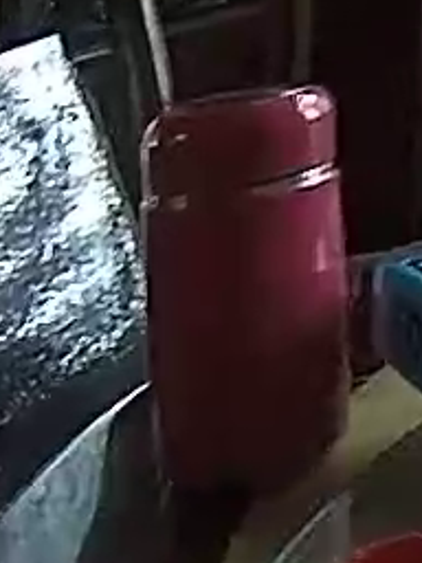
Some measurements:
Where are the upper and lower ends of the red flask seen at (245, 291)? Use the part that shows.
(235, 88) and (268, 494)
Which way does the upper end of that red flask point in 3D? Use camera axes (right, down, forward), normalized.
x=-0.16, y=-0.98, z=-0.14
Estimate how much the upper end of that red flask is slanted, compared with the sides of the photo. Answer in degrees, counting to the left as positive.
5
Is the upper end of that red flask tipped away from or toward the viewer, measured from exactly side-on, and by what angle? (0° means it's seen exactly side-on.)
toward the viewer by 9 degrees
